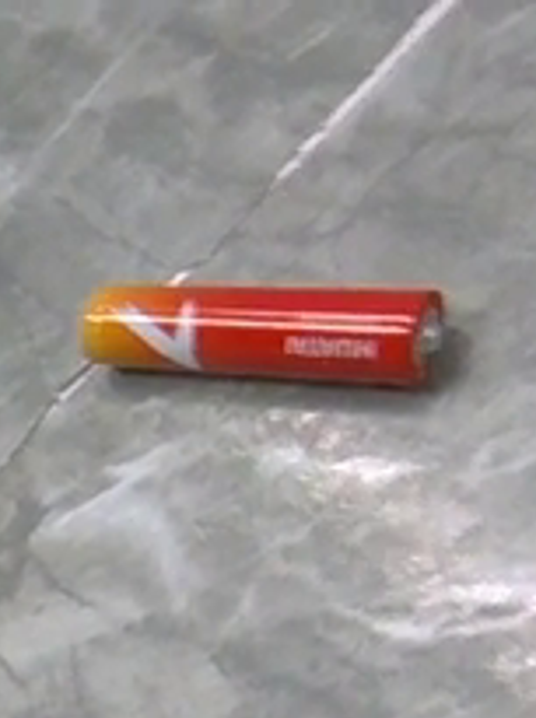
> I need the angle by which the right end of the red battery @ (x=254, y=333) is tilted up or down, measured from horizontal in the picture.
down by 3 deg
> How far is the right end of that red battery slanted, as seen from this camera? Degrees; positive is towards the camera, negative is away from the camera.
26
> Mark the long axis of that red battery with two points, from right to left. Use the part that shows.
(x=442, y=341) and (x=81, y=325)
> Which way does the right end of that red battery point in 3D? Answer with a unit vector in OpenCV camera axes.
x=0.90, y=0.11, z=-0.42
